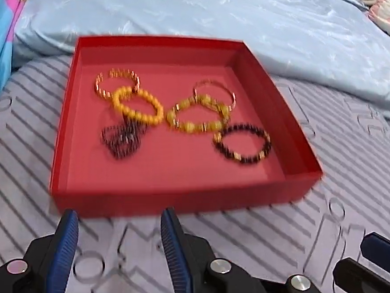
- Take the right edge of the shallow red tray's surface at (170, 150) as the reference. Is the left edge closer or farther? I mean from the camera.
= Closer.
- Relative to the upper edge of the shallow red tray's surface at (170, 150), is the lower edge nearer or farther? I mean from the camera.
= Nearer.
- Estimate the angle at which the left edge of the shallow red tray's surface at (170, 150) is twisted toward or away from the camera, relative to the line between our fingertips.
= 1 degree away.
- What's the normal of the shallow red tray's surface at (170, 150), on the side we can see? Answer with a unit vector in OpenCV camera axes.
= x=0.20, y=-0.63, z=-0.75
